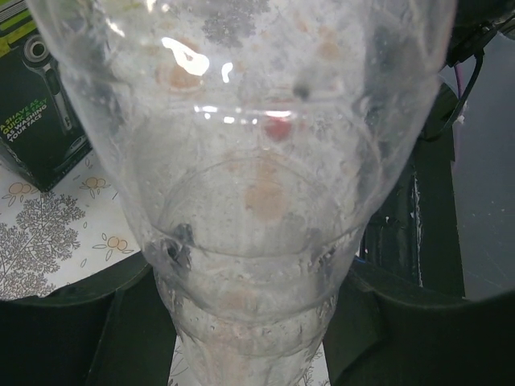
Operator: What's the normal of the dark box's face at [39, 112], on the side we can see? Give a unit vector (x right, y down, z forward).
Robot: [0.85, 0.53, 0.02]
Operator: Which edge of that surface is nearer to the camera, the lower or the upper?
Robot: upper
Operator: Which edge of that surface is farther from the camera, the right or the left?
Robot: right
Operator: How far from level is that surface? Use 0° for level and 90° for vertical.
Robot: 89°
